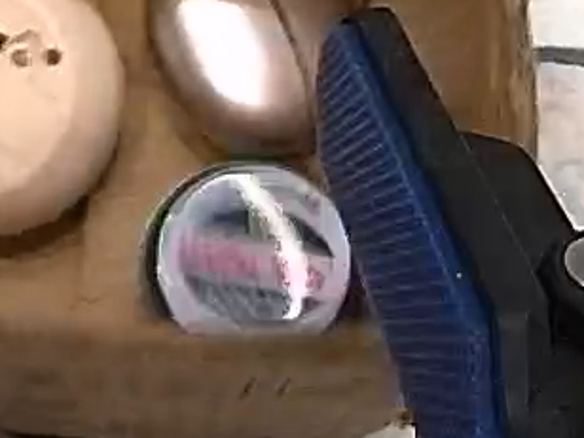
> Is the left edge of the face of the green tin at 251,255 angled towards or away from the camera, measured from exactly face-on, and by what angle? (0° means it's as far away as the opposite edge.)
6 deg towards.
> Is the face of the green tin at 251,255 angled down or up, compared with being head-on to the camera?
Up.
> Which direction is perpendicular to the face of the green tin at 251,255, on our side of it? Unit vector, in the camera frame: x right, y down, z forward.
[0.13, -0.24, -0.96]
